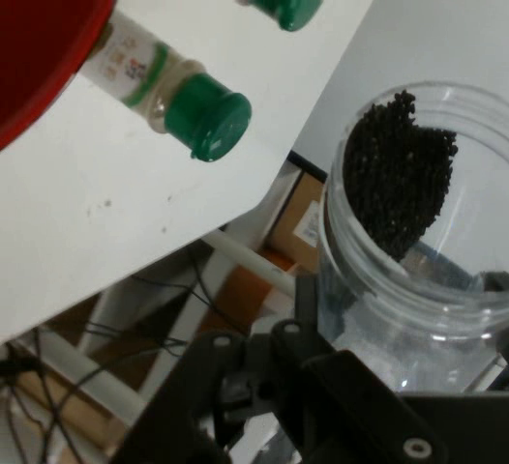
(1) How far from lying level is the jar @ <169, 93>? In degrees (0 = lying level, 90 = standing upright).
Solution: 88°.
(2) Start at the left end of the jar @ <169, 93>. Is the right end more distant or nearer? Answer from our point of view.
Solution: Nearer.
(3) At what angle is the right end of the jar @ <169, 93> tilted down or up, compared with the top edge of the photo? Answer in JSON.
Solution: {"direction": "down", "degrees": 35}
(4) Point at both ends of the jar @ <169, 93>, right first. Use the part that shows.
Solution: <238, 140> and <94, 41>
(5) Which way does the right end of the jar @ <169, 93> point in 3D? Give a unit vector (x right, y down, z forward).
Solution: [0.80, 0.57, -0.19]
